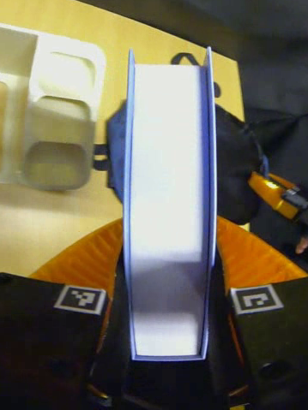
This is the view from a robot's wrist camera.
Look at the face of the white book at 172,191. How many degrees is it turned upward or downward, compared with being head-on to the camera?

5° downward

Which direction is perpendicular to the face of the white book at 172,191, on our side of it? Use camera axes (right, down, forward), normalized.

(-0.06, 0.14, -0.99)

